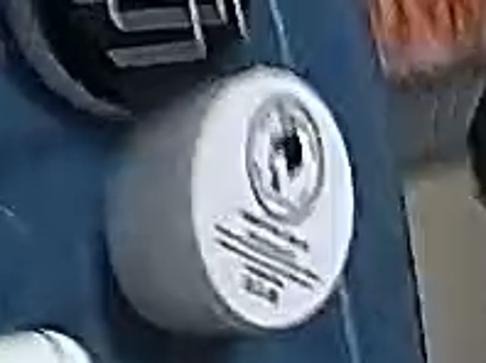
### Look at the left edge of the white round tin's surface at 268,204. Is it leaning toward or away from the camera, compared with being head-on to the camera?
toward the camera

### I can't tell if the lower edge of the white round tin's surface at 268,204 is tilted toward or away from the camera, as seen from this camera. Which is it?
toward the camera

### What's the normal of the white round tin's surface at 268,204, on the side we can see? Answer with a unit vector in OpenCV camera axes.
[0.68, -0.13, -0.73]

